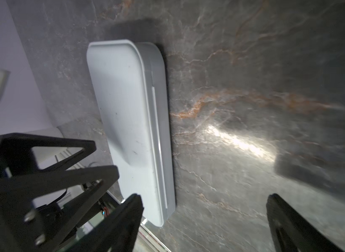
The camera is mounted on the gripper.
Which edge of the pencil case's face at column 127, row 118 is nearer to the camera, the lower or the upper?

Upper

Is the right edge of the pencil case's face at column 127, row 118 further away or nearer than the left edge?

Nearer

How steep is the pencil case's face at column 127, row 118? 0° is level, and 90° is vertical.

0°

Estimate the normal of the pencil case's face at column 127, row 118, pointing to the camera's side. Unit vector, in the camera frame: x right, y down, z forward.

(-0.65, 0.33, -0.68)

